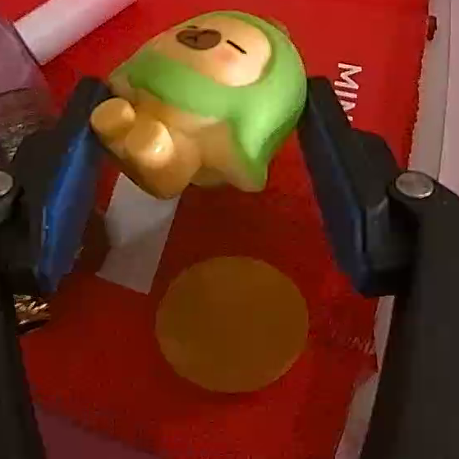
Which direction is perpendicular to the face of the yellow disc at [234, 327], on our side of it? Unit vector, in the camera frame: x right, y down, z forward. x=-0.09, y=-0.08, z=-0.99
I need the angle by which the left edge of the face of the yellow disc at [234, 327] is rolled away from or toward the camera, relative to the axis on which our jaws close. 8 degrees away
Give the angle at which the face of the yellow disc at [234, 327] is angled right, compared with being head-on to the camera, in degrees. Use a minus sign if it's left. -4
